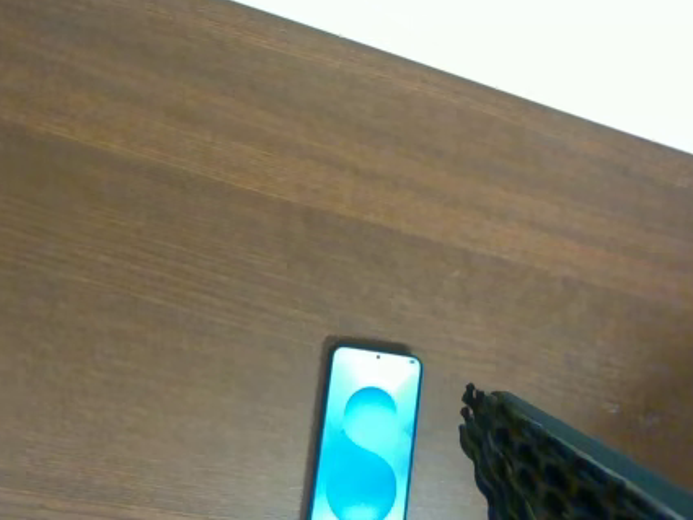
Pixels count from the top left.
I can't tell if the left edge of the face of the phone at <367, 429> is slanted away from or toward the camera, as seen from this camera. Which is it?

toward the camera

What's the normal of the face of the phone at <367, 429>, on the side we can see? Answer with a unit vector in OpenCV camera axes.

[0.35, -0.06, -0.94]

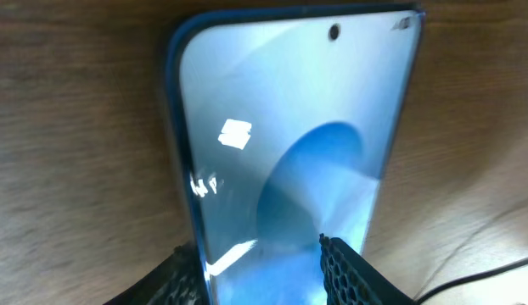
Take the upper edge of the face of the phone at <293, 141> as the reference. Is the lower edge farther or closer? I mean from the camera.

farther

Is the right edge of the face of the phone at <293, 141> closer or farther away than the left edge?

farther away

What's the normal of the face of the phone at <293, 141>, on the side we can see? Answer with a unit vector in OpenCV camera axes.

[0.42, 0.44, -0.79]

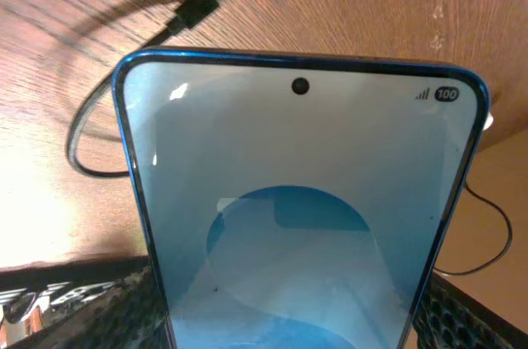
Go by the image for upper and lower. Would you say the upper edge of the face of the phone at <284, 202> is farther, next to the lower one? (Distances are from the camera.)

no

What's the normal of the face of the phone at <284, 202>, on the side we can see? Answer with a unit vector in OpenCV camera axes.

[-0.09, 0.43, -0.90]

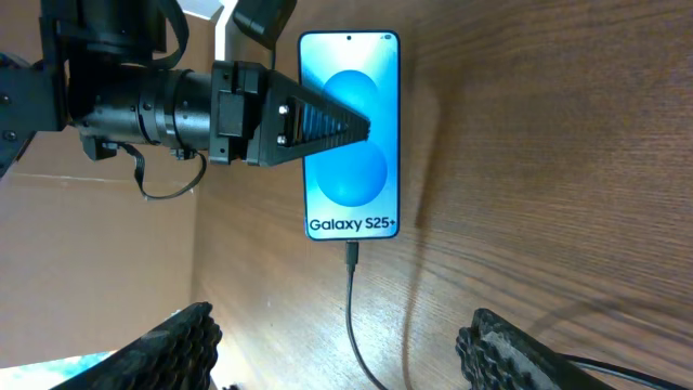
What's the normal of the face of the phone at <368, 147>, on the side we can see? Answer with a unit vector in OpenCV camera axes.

[-0.02, 0.17, -0.98]

